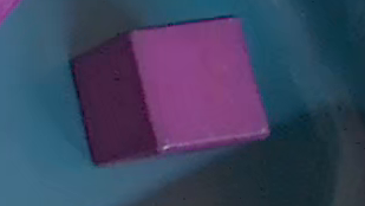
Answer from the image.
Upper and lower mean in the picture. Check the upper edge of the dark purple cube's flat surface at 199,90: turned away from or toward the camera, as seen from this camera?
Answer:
Away
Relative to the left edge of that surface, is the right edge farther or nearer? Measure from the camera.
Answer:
Farther
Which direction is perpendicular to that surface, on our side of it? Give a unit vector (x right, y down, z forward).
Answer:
x=0.53, y=-0.21, z=-0.82
